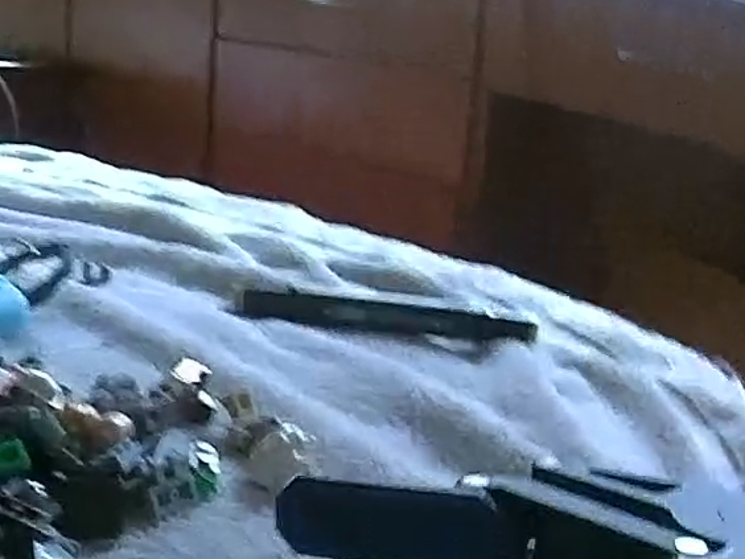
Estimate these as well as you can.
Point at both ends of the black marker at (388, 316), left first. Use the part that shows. (237, 301) and (536, 335)
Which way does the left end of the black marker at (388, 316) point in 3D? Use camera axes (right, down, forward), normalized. x=-0.97, y=-0.08, z=-0.24
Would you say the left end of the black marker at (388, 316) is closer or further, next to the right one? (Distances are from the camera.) closer
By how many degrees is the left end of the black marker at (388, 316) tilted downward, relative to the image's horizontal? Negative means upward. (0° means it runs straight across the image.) -7
